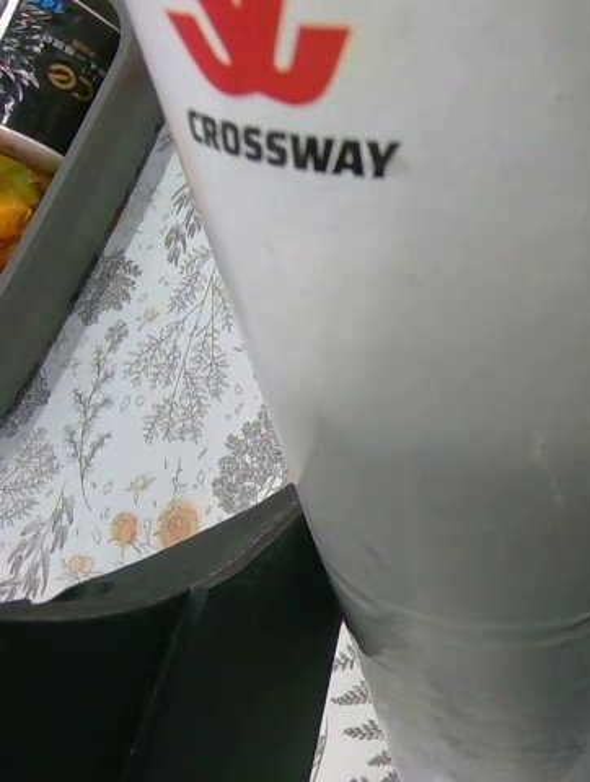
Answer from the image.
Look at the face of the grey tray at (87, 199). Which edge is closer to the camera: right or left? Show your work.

Normal (right, down, forward): x=0.90, y=0.34, z=-0.26
Result: the left edge

